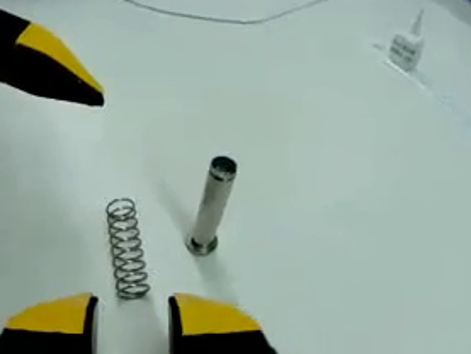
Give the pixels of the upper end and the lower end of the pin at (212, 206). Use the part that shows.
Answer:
(227, 156) and (197, 255)
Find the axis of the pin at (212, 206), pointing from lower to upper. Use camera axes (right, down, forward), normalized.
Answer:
x=0.22, y=-0.67, z=-0.71
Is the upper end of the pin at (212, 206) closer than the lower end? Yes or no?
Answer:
Yes.
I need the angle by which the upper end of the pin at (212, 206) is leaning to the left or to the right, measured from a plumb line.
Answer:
0 degrees.
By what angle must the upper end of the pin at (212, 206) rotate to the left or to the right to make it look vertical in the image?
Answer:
Turn it to the left by 17 degrees.
